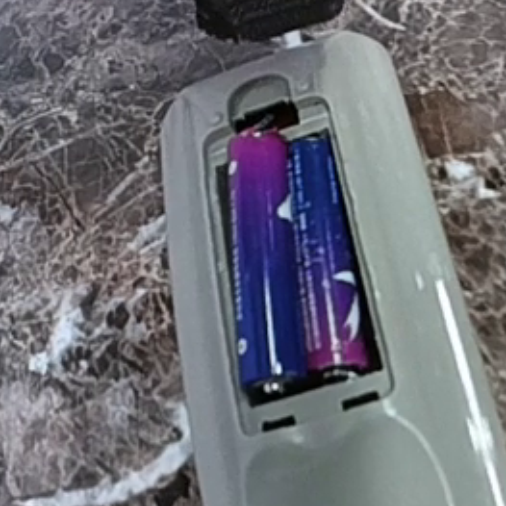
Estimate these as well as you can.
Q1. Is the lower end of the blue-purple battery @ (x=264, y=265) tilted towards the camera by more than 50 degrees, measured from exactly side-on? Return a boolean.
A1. false

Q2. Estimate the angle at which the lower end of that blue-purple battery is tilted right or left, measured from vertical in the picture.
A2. 3 degrees right

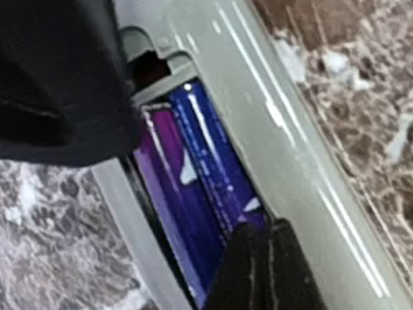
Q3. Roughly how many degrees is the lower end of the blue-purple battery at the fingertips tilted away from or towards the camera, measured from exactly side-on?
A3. 4 degrees towards

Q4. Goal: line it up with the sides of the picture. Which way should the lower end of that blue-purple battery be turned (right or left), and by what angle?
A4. turn it 25 degrees left

